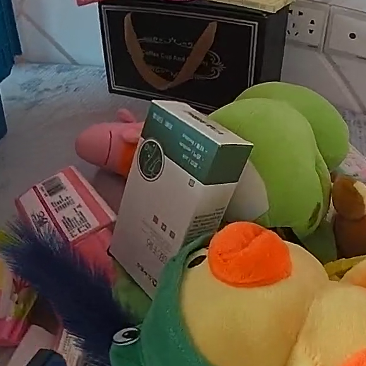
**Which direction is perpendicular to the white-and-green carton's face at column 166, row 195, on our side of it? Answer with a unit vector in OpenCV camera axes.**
(-0.71, 0.05, -0.70)

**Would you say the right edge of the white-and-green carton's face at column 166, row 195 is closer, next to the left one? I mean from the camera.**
yes

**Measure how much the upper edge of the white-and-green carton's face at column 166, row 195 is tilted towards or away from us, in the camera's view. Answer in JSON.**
{"direction": "towards", "degrees": 7}

